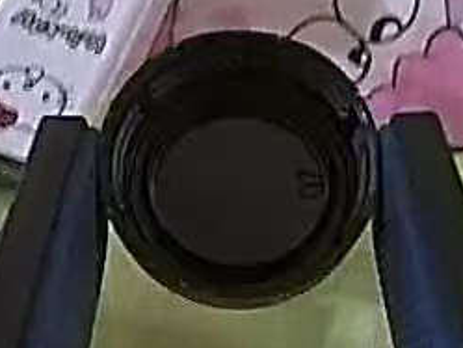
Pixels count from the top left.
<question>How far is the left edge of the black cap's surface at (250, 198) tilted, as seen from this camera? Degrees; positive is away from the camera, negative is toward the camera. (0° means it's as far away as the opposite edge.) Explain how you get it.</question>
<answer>Normal (right, down, forward): [-0.18, -0.13, -0.97]
Result: 10</answer>
